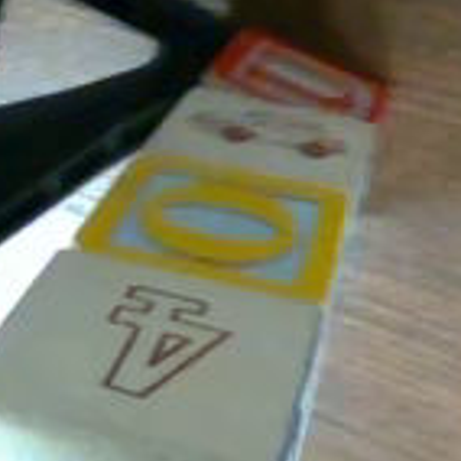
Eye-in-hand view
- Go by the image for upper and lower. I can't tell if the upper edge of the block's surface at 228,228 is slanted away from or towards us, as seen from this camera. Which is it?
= Away.
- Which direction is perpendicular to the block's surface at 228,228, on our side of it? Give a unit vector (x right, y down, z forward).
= x=0.13, y=-0.86, z=-0.49
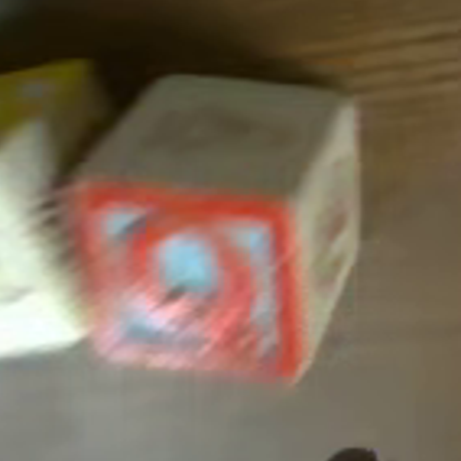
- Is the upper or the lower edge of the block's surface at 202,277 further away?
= Lower.
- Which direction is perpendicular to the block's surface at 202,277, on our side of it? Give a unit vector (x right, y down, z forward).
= x=-0.32, y=0.55, z=-0.77
